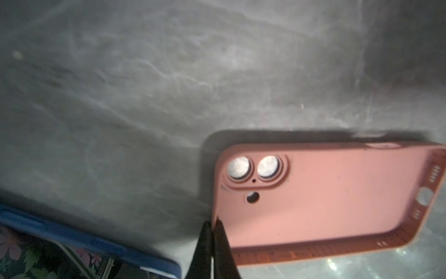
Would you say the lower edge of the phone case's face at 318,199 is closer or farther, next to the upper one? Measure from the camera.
farther
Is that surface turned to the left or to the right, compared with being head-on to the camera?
right
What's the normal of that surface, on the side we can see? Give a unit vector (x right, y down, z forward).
[0.15, 0.30, -0.94]
